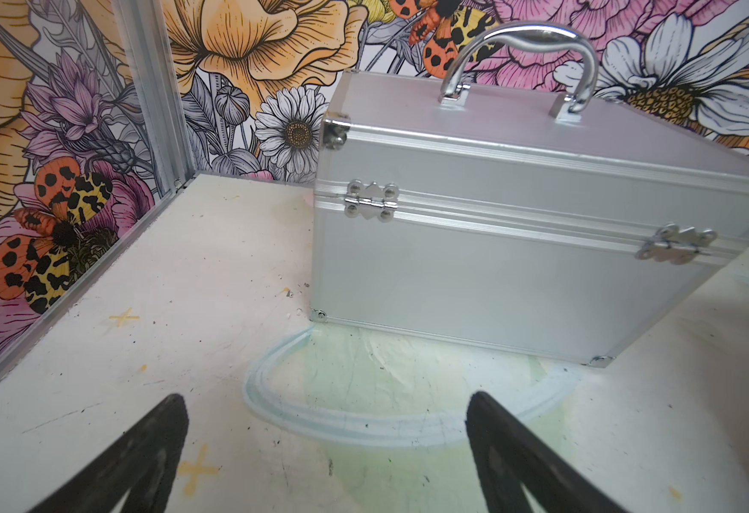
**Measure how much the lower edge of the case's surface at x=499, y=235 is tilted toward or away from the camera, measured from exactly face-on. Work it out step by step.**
Normal (right, down, forward): (0.00, 0.63, -0.78)
Result: Away by 37°

